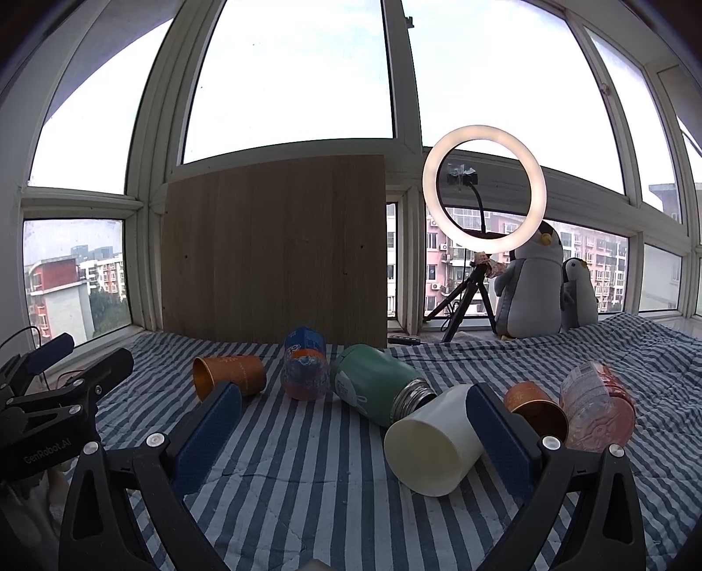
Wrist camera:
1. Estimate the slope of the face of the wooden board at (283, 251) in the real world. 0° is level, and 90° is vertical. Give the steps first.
Normal (right, down, forward): (-0.05, 0.01, -1.00)
Up: (-0.01, -0.99, -0.16)
Result: 82°
